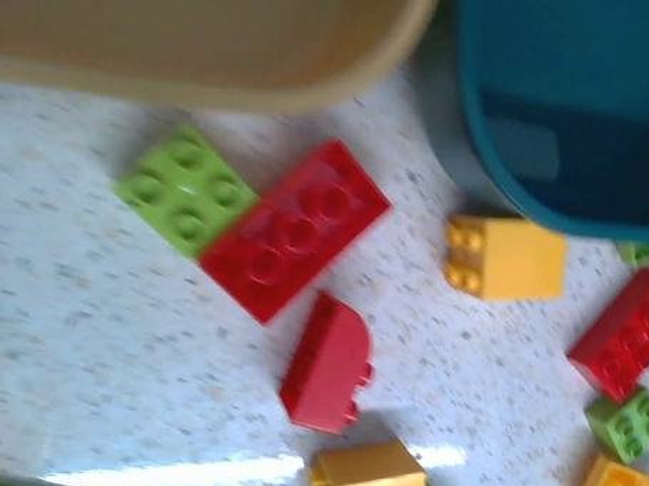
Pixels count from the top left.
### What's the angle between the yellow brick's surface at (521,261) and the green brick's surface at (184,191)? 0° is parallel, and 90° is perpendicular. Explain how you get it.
Normal (right, down, forward): [0.21, 0.09, -0.97]
Other normal: [0.19, 0.05, -0.98]
Result: 3°

